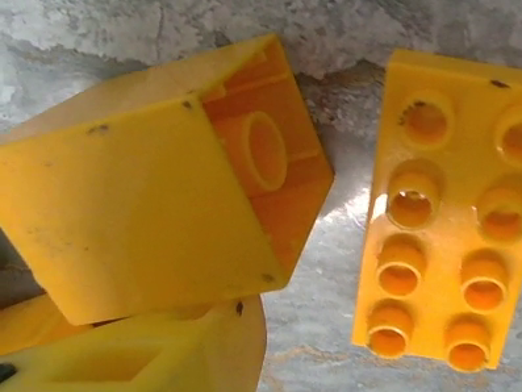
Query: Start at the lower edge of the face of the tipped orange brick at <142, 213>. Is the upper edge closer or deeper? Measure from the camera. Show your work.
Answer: Normal (right, down, forward): [-0.32, 0.50, -0.80]
Result: Closer
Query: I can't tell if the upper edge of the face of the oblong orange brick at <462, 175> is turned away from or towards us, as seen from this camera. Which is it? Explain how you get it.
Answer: Normal (right, down, forward): [-0.35, 0.51, -0.78]
Result: Towards us
